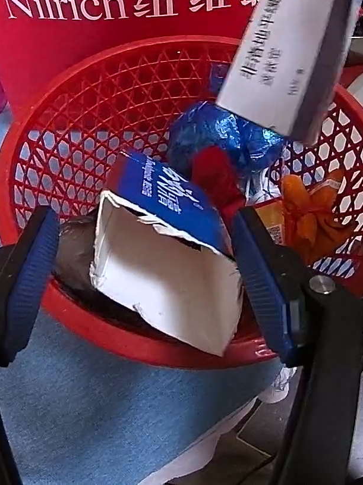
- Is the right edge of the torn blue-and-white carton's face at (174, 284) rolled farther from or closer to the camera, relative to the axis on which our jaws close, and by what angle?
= Closer by 6°
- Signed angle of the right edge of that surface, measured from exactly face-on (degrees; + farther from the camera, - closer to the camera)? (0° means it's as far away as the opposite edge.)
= 0
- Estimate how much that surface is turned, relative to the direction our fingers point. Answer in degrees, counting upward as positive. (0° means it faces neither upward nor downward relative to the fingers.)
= 37
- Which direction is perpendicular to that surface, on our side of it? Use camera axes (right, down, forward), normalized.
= x=0.02, y=-0.04, z=-1.00
